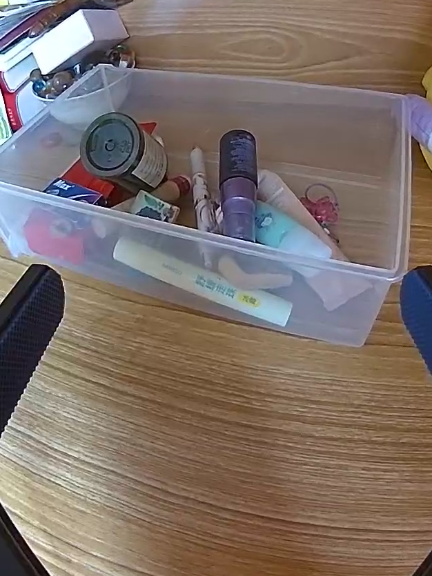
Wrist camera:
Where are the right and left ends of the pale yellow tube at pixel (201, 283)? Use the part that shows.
(289, 315) and (114, 246)
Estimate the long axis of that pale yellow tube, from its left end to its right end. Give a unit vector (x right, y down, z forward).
(0.93, 0.37, -0.07)
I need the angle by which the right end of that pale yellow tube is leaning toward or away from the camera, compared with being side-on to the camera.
toward by 6°
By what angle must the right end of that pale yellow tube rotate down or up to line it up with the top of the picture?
turn it up by 22°
